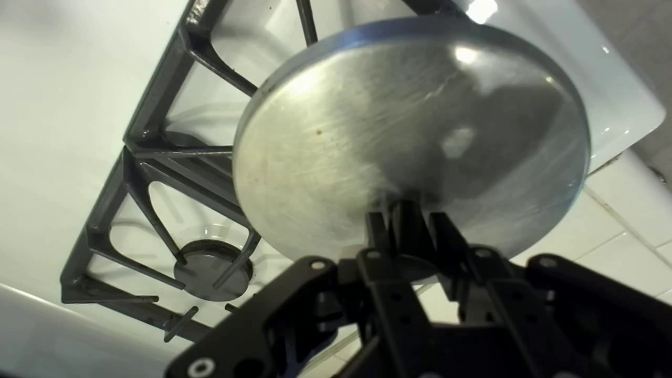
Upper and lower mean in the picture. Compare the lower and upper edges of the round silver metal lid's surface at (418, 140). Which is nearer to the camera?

the upper edge

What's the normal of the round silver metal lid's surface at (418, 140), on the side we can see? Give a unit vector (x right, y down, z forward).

(-0.04, 0.67, -0.74)

